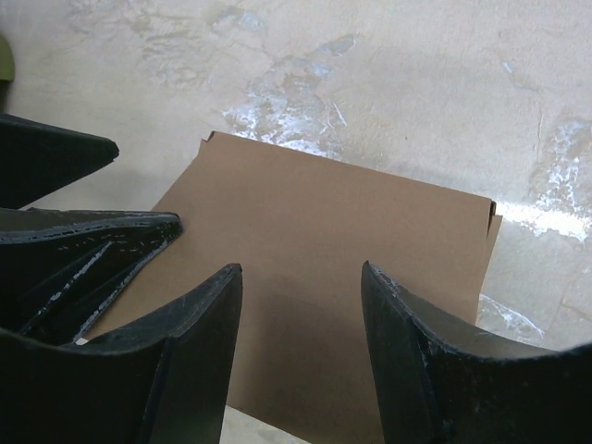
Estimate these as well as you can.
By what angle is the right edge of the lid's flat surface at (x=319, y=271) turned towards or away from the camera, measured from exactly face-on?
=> Towards the camera by 1°
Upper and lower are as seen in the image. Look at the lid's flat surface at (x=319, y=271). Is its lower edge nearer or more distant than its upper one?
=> Nearer
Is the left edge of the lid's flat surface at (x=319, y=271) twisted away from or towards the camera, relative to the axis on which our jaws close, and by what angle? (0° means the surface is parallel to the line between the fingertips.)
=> Away from the camera by 3°
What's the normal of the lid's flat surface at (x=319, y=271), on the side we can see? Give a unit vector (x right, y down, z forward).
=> (-0.07, -0.55, -0.84)
